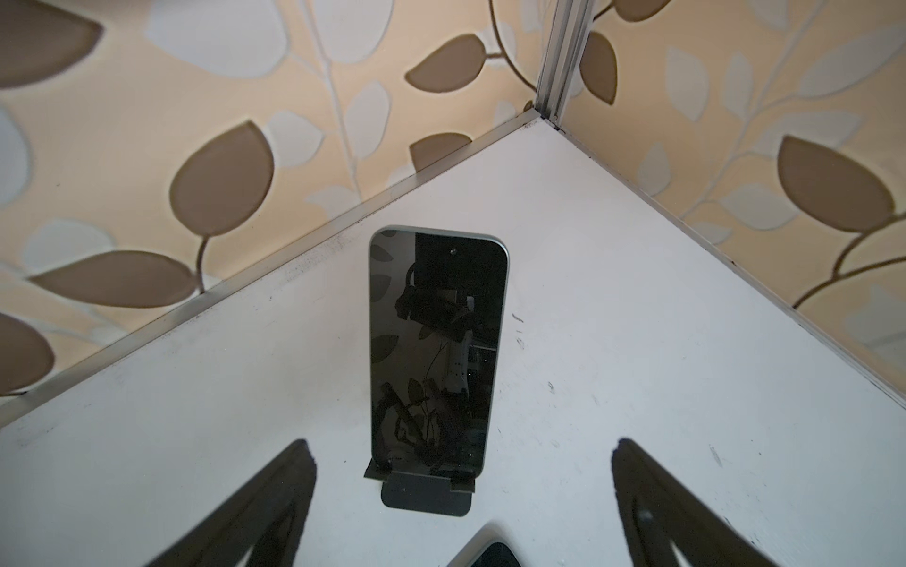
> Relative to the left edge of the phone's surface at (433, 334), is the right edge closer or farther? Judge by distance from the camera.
Closer.
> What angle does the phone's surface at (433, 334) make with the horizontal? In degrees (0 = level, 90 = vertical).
50 degrees.
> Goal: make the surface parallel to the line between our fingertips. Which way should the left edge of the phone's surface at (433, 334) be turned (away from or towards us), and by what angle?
Turn it 3 degrees towards us.
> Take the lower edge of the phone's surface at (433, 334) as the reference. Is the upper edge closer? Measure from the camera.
Yes.
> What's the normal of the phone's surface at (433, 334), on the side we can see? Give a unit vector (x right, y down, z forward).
(-0.08, 0.38, -0.92)
